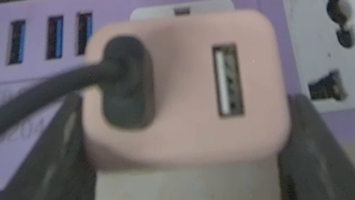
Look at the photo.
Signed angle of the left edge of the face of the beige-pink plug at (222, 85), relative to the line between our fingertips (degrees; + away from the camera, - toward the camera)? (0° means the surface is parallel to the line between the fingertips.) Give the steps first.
Normal (right, down, forward): [-0.01, 0.00, -1.00]
Line between the fingertips: [1.00, 0.01, -0.02]
Result: 0
